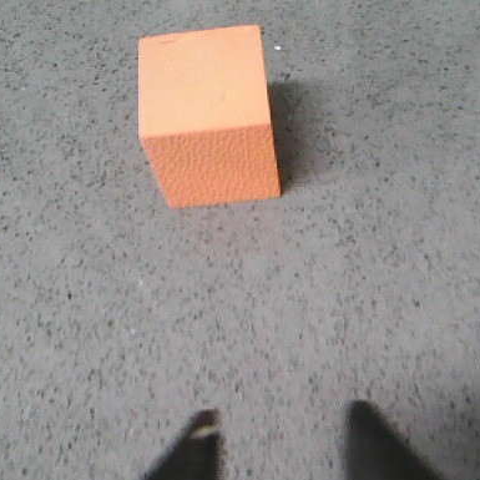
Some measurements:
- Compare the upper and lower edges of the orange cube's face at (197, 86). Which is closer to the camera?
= lower
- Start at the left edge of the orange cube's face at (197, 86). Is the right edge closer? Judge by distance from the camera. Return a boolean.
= true
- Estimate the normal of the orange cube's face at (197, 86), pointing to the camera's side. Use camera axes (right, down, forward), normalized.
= x=-0.12, y=-0.50, z=-0.86
